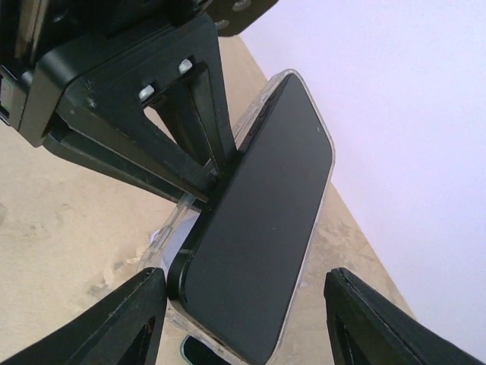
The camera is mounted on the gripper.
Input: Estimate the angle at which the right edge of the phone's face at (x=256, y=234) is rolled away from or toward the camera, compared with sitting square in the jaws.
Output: 51° away from the camera
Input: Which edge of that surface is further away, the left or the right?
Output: the right edge
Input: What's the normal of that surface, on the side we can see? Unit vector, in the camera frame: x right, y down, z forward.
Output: [0.77, -0.13, -0.63]
